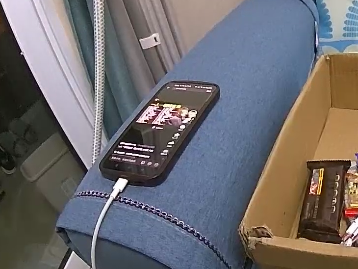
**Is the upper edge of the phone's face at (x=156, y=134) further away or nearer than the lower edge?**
Further away

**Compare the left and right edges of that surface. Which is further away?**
The left edge

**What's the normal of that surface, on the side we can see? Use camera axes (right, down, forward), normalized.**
(-0.20, -0.77, -0.60)

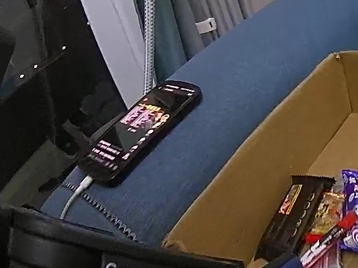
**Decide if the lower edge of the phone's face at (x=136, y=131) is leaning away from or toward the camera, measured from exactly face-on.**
Toward the camera

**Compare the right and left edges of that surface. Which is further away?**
The left edge

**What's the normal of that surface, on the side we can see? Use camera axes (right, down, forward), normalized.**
(-0.32, -0.77, -0.56)

